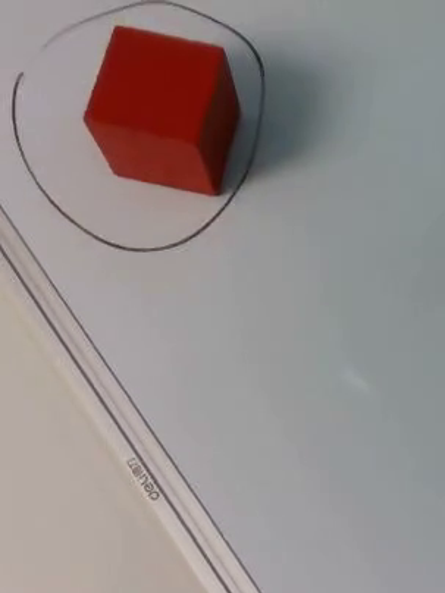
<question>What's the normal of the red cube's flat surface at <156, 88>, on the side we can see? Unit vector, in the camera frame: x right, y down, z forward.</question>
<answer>[-0.15, -0.32, -0.94]</answer>
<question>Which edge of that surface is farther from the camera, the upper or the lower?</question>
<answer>the upper edge</answer>
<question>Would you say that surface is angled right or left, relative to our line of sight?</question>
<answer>left</answer>
